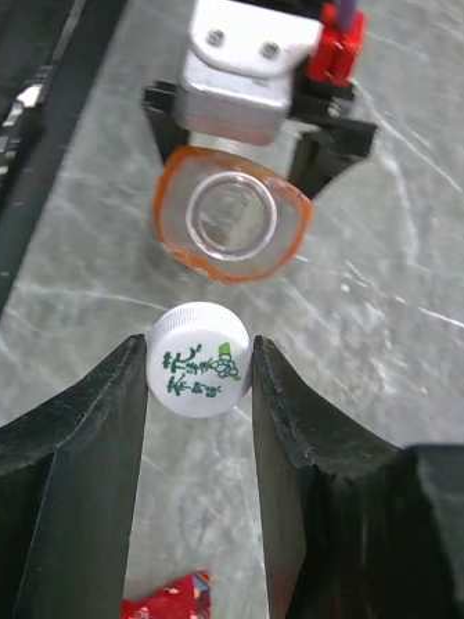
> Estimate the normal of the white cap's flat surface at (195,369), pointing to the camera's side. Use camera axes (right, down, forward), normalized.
[0.11, 0.40, -0.91]
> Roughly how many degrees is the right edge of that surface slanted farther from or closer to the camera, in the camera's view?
Farther from the camera by 3°.
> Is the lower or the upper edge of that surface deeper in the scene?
The lower edge.
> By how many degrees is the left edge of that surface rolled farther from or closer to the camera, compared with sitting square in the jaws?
Closer to the camera by 6°.
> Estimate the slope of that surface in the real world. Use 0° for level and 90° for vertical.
25°.
